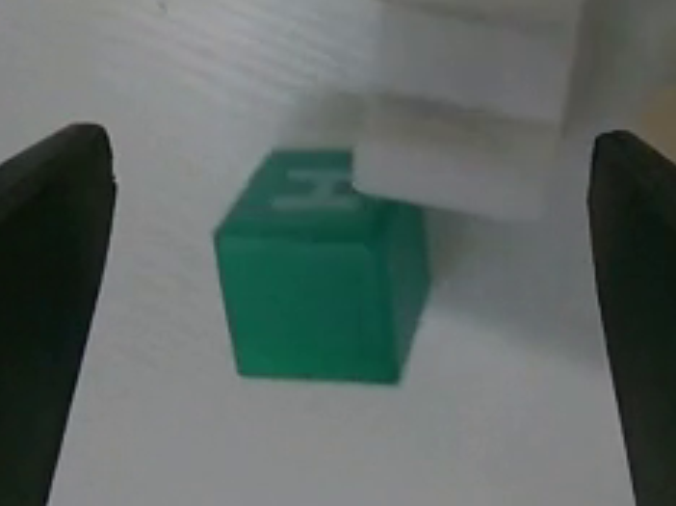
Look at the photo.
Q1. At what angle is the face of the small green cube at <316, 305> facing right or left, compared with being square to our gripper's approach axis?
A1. 12 degrees left

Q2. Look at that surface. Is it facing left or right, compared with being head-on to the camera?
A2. Left

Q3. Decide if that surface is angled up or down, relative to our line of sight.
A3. Down

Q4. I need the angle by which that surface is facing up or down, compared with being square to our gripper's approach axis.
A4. 30 degrees up

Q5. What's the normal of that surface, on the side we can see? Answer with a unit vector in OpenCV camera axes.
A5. x=-0.23, y=0.52, z=-0.82

